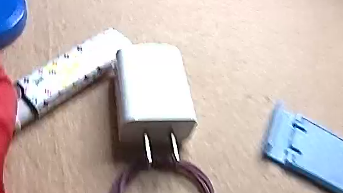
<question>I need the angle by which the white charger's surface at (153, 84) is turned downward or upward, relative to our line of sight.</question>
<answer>40 degrees up.</answer>
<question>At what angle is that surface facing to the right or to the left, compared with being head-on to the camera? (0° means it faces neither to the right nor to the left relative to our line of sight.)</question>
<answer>12 degrees right.</answer>
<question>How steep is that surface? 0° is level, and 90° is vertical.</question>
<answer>1 degree.</answer>
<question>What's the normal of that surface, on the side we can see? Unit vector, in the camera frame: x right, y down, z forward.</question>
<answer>[0.20, -0.61, -0.77]</answer>
